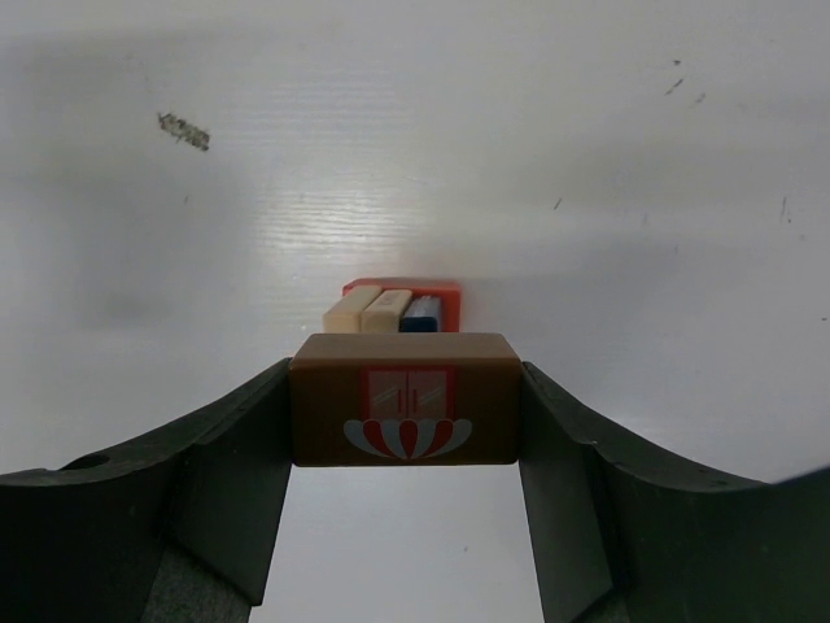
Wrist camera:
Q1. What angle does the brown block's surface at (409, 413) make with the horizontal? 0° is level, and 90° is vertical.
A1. 6 deg.

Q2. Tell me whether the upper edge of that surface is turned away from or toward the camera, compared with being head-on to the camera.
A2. Toward the camera.

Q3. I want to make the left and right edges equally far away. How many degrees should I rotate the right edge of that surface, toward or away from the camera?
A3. 0 deg.

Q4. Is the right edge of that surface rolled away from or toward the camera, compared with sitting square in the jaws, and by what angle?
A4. 2 deg away from the camera.

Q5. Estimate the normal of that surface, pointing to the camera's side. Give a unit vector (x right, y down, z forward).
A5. x=0.01, y=0.21, z=-0.98

